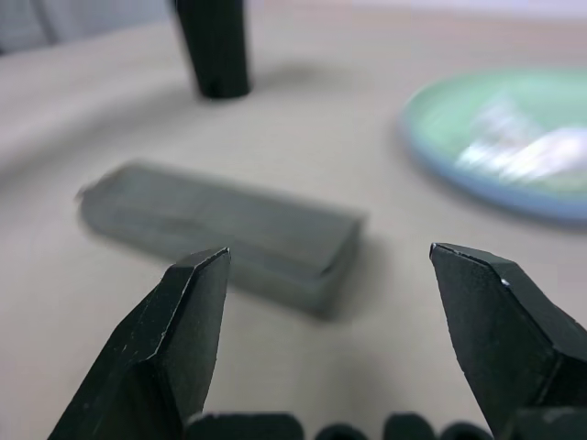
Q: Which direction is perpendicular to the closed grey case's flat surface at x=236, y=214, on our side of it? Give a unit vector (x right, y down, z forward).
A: x=-0.07, y=-0.78, z=-0.62
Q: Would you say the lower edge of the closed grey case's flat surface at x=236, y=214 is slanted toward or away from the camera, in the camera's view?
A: Toward
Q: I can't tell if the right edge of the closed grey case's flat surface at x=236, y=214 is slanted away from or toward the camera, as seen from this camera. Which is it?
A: Toward
